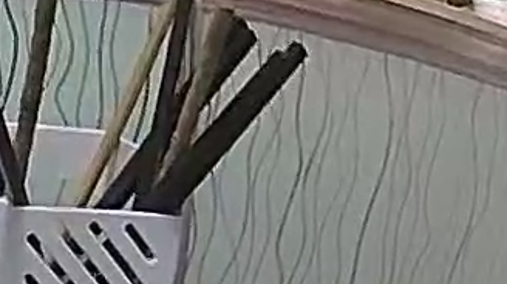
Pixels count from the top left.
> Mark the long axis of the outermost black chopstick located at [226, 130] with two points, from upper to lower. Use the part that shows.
[300, 43] and [150, 216]
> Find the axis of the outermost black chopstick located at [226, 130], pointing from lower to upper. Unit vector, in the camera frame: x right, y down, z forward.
[0.68, -0.73, -0.08]
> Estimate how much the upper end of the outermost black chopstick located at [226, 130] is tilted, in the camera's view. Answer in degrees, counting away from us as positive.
-5
